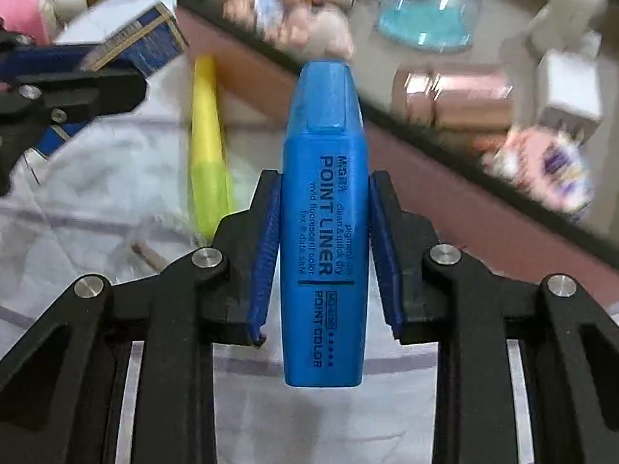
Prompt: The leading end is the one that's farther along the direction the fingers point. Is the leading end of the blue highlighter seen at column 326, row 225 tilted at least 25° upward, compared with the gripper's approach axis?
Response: Yes.

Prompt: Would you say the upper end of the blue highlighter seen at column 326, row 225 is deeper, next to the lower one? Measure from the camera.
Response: Yes.

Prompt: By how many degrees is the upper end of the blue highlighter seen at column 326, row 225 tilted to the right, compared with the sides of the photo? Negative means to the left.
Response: 1

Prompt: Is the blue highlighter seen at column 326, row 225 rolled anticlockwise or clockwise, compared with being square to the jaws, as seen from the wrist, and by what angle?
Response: 1° clockwise.

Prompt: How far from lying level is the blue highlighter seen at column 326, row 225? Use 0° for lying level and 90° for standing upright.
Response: 14°.

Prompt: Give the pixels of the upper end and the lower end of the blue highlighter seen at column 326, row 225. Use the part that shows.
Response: column 329, row 59 and column 323, row 388

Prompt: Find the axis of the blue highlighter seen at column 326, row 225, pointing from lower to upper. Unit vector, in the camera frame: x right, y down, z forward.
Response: (0.03, -0.99, 0.11)

